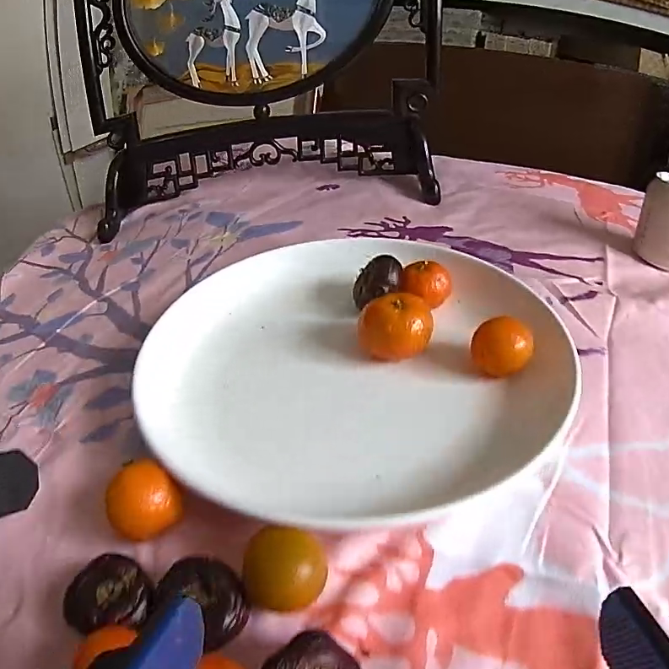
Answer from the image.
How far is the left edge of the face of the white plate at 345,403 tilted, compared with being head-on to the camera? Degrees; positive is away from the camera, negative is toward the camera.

4

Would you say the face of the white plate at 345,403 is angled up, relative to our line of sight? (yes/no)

Yes

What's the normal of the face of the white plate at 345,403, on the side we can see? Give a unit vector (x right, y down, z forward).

x=-0.05, y=-0.81, z=-0.58

